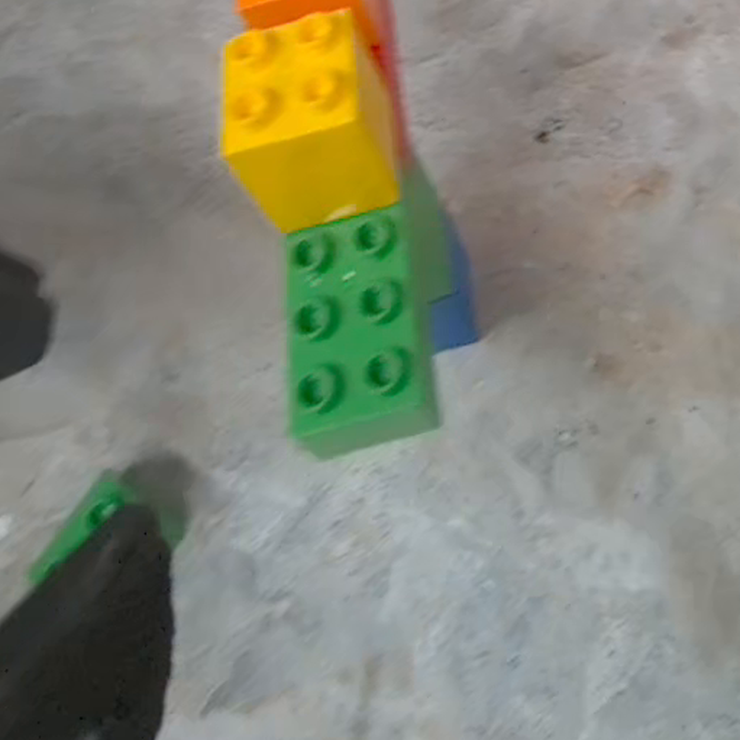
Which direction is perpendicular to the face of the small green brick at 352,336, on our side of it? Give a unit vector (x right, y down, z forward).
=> (-0.31, -0.27, -0.91)
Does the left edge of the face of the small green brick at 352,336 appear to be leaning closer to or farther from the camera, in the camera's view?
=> farther from the camera
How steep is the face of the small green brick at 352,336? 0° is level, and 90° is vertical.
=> 3°
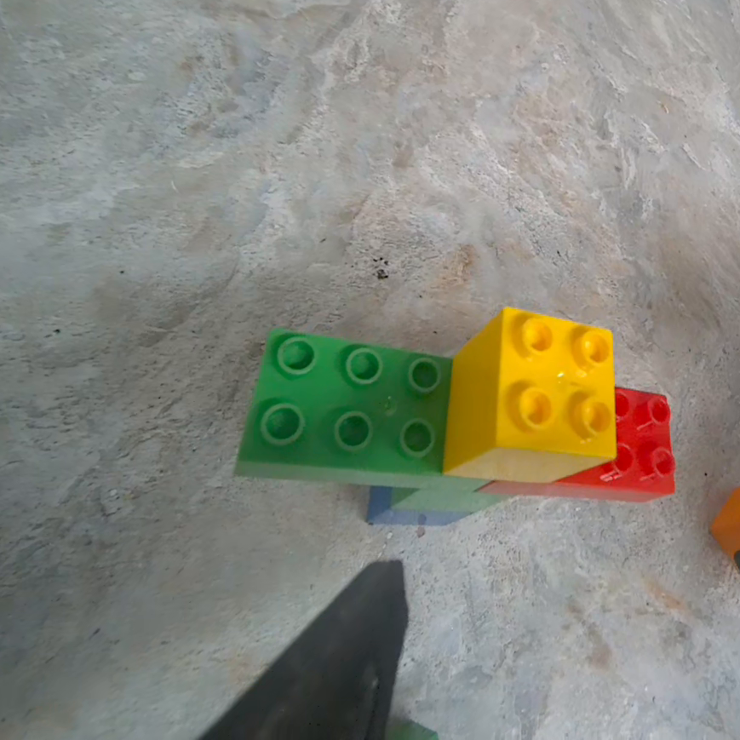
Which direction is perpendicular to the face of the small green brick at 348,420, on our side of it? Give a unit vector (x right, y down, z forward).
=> (0.18, -0.27, -0.95)
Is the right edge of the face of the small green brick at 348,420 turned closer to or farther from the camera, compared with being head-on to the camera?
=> farther from the camera
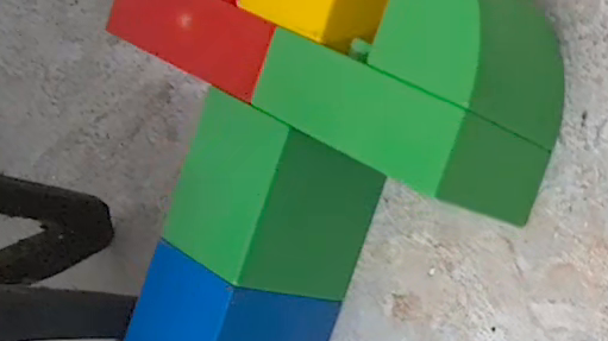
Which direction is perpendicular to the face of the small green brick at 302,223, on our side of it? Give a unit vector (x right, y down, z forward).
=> (0.45, 0.31, -0.84)
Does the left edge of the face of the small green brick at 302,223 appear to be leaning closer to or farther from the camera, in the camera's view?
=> closer to the camera
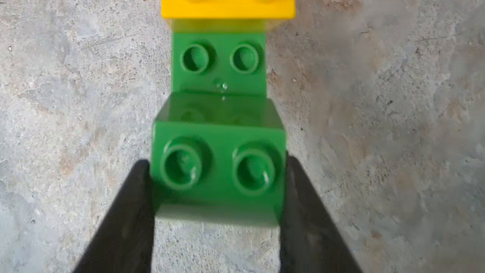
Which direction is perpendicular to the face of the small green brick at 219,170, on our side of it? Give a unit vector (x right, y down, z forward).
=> (0.00, 0.28, -0.96)
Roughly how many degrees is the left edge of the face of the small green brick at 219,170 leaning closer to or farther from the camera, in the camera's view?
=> farther from the camera by 4°
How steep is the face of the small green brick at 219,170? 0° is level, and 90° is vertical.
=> 9°
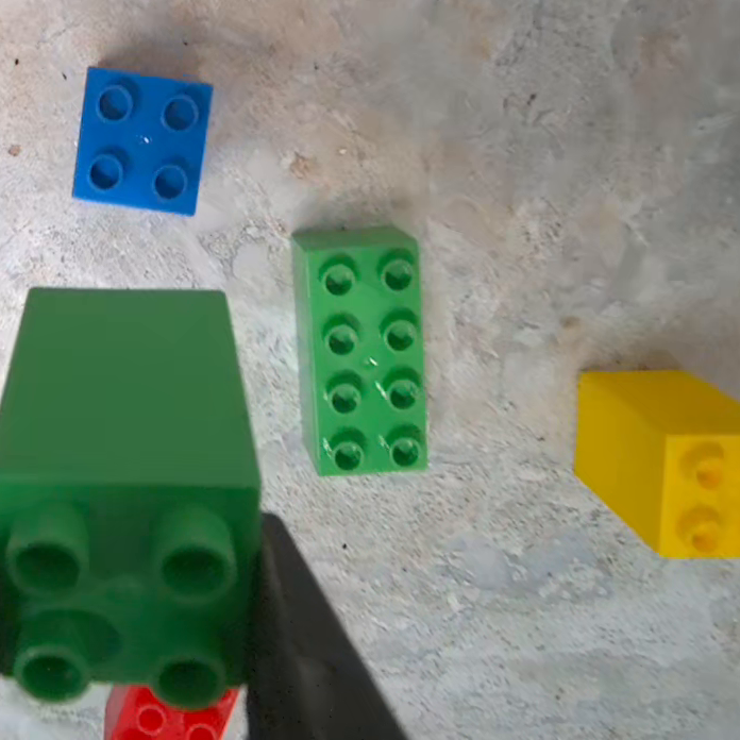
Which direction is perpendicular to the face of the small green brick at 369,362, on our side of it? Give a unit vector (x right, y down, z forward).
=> (0.29, 0.39, -0.87)
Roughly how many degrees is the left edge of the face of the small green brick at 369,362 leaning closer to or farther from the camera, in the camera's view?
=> closer to the camera by 19°
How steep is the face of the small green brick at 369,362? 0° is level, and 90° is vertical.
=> 1°
